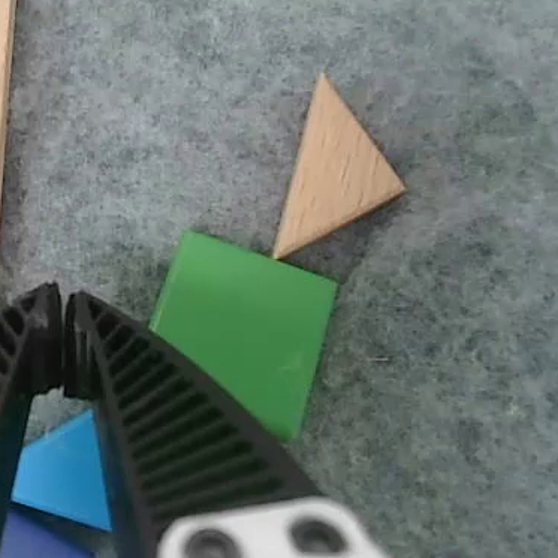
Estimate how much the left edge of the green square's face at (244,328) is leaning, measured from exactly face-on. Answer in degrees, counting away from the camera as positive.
-12

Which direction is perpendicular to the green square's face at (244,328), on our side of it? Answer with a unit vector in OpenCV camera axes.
(0.25, -0.17, -0.95)

